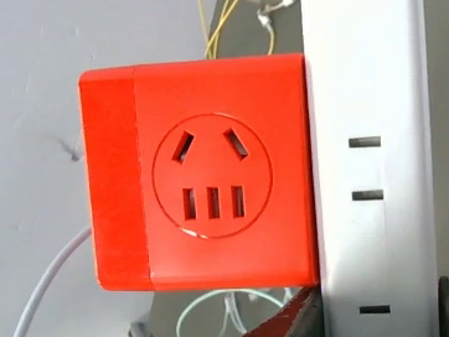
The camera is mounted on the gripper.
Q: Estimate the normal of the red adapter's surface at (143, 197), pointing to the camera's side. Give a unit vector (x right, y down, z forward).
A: x=-0.34, y=0.07, z=-0.94
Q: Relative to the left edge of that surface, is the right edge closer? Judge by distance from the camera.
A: Yes.
